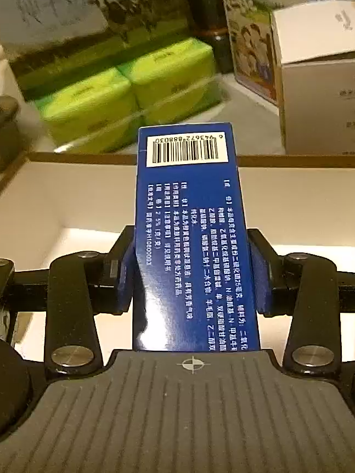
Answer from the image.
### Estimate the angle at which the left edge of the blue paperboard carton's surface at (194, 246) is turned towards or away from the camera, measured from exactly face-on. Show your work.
Normal (right, down, forward): (-0.10, -0.50, -0.86)
Result: 5° away

